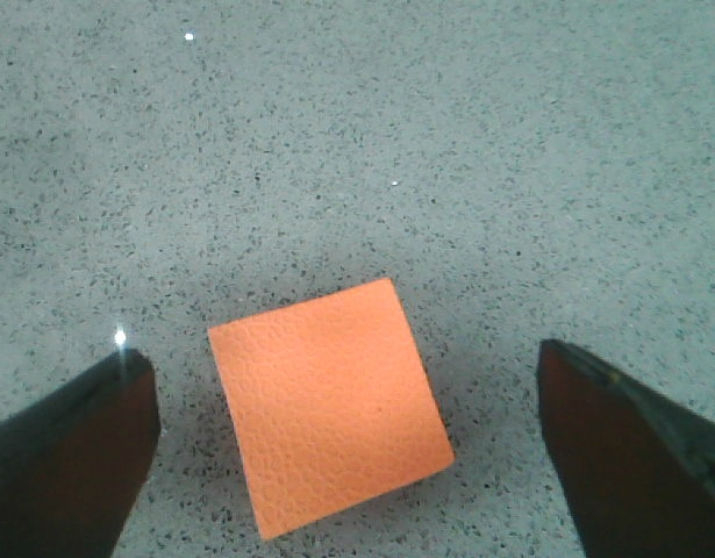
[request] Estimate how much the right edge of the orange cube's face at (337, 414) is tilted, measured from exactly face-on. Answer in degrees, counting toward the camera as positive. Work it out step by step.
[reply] Normal (right, down, forward): (0.16, -0.35, -0.92)
Result: -7
